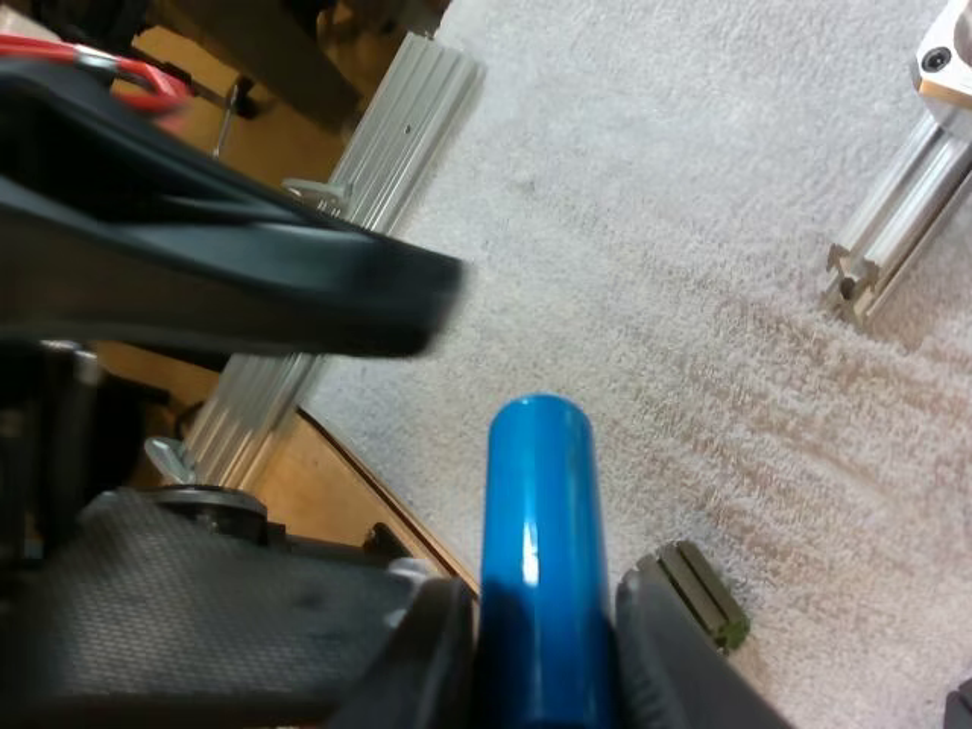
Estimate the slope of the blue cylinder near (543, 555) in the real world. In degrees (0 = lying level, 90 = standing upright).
26 degrees

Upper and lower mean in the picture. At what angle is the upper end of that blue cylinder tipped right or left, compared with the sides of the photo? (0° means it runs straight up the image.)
2 degrees left

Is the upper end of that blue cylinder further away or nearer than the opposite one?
Further away

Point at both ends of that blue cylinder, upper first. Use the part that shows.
(538, 395) and (548, 728)

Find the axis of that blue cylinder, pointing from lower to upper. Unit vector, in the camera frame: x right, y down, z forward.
x=0.03, y=-0.56, z=0.83

